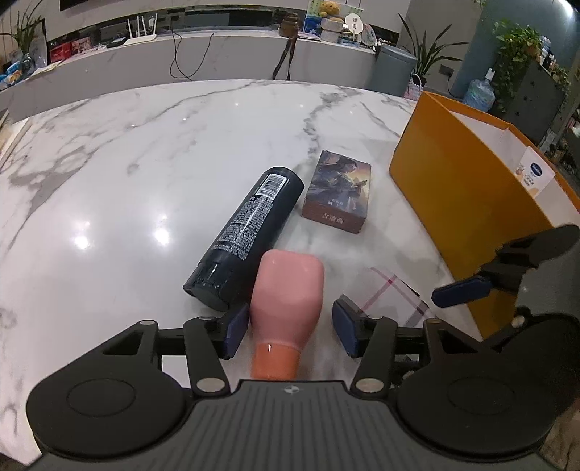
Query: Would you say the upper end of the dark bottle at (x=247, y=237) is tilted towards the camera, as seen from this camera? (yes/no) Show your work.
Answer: Ends: upper (x=289, y=169); lower (x=207, y=305)
Axis, lower to upper (right, down, forward): (0.35, -0.71, 0.61)
Result: no
